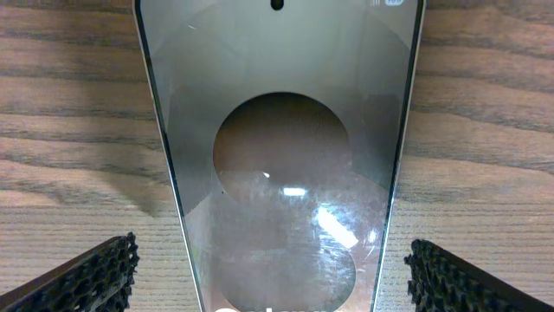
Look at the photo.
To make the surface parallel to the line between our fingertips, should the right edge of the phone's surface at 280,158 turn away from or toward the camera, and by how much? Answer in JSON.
{"turn": "toward", "degrees": 1}
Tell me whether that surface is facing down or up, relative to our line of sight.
down
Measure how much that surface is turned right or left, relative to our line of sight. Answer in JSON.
{"direction": "right", "degrees": 2}
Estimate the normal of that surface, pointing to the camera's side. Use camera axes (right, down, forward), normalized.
(0.01, 0.38, -0.93)
